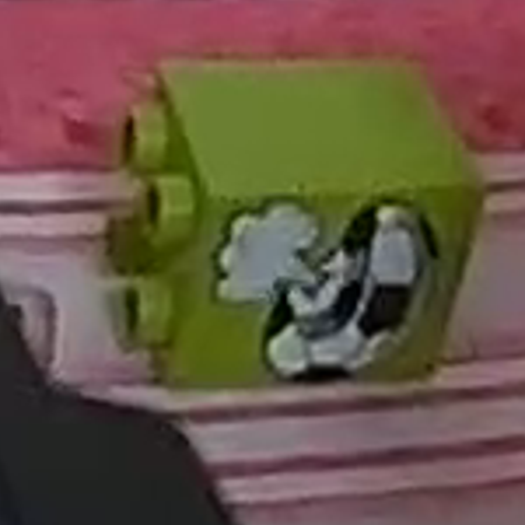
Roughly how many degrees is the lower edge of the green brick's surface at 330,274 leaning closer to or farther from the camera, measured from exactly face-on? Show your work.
Normal (right, down, forward): (0.25, 0.57, -0.78)
Result: Farther from the camera by 37°.
